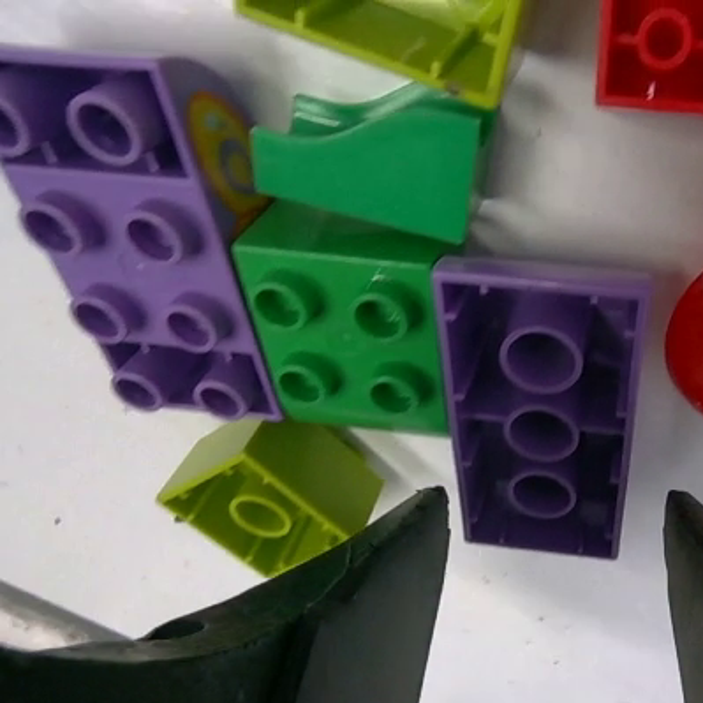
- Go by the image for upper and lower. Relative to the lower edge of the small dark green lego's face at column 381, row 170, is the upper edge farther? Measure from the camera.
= no
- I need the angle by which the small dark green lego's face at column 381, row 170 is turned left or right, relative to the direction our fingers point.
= left by 6°
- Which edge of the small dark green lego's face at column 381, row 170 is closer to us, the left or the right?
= right
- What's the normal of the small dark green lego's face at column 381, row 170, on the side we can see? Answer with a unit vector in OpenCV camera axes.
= (-0.35, 0.56, -0.75)
